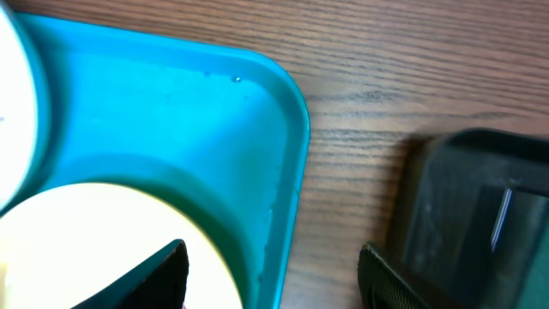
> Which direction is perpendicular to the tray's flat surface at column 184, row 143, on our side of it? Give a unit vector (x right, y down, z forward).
[-0.06, 0.08, -1.00]
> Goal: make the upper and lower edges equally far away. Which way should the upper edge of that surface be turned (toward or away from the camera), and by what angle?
turn it away from the camera by 3 degrees
